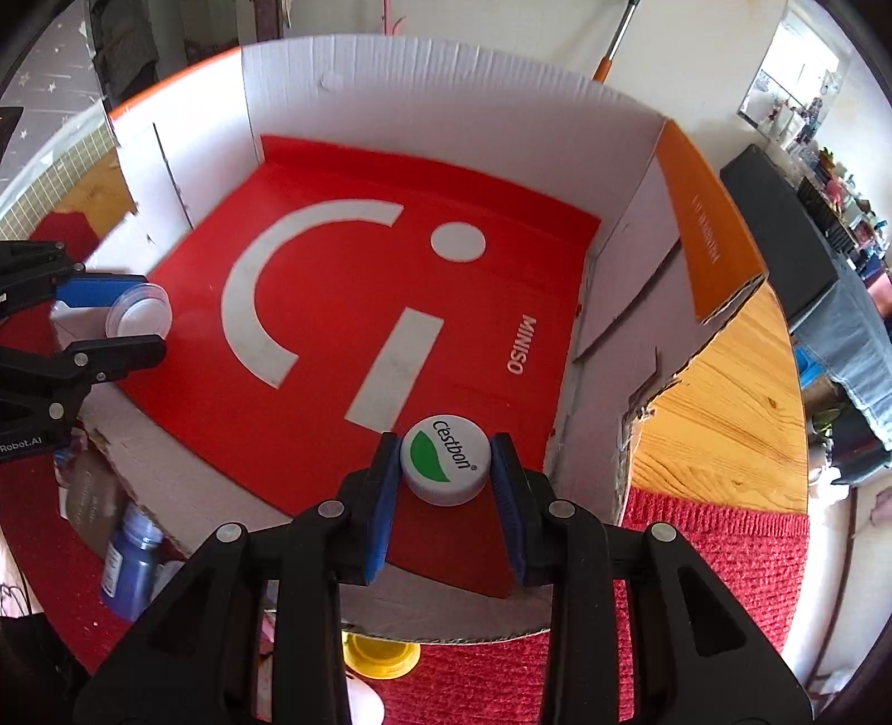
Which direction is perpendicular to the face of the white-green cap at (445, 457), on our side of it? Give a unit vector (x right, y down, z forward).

x=0.00, y=-0.61, z=-0.79

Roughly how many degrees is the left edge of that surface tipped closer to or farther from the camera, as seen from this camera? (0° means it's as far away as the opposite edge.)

0 deg

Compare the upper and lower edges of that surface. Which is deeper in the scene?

the upper edge

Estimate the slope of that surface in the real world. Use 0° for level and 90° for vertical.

12 deg

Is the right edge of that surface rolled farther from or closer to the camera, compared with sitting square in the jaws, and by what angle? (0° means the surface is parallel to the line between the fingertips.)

1 deg closer to the camera

